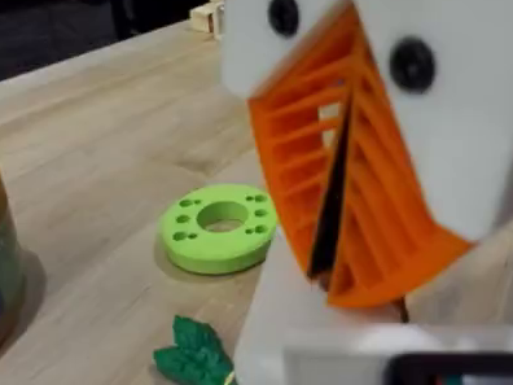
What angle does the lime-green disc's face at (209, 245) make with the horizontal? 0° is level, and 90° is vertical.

1 deg.

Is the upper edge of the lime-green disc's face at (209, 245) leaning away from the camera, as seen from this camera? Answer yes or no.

Yes.

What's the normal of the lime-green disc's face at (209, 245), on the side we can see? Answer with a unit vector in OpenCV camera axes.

(-0.06, -0.78, -0.63)

